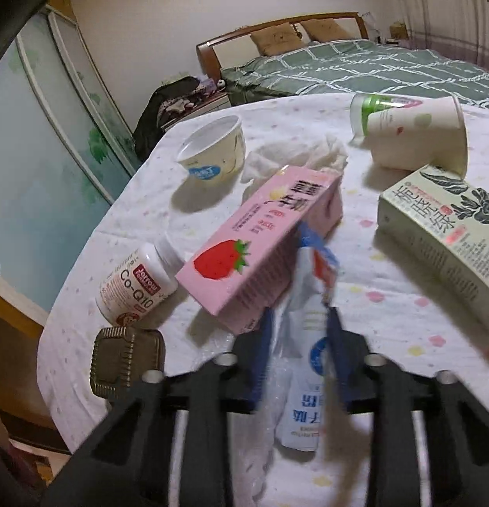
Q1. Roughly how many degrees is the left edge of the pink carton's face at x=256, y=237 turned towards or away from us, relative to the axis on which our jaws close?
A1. Away by 13°.

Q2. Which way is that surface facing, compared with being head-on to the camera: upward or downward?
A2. Up.

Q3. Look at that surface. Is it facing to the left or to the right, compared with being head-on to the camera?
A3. Left.

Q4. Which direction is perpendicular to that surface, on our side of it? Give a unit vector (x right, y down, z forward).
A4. [-0.39, -0.59, -0.71]

